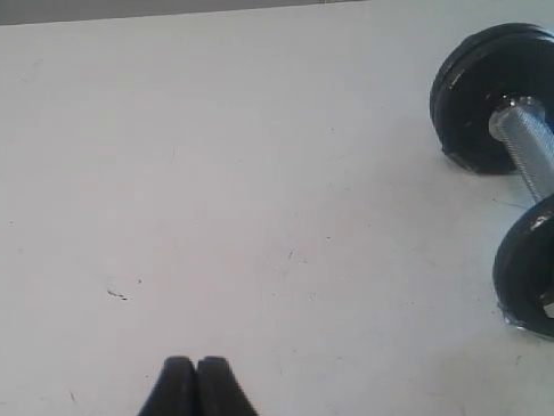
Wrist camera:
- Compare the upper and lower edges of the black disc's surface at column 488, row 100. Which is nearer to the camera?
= The upper edge.
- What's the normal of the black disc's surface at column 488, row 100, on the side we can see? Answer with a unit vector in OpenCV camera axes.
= (0.02, 0.39, -0.92)
